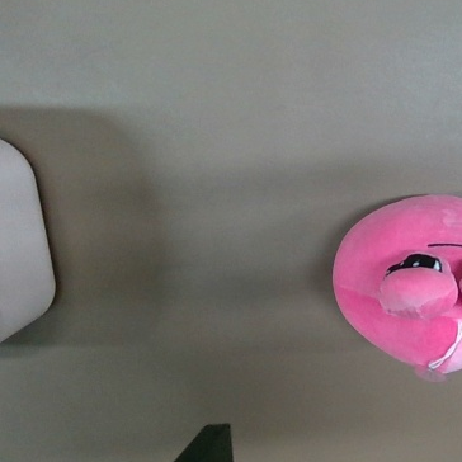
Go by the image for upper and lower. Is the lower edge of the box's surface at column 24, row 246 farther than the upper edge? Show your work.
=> Normal (right, down, forward): x=0.98, y=-0.09, z=-0.16
Result: No
